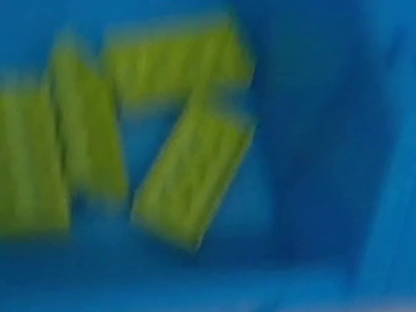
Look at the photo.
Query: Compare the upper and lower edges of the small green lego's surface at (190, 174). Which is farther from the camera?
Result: The upper edge
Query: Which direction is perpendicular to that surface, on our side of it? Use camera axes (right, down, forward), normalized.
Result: x=0.17, y=-0.48, z=-0.86
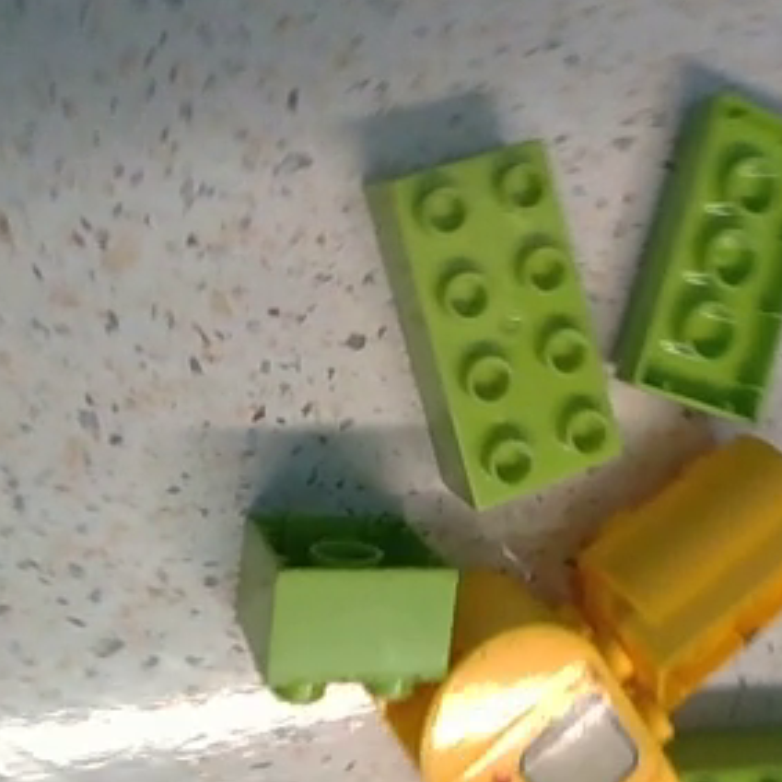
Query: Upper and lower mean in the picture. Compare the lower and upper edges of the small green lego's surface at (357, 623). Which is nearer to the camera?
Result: The upper edge
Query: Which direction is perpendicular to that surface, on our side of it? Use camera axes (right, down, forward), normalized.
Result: x=0.25, y=0.16, z=-0.96
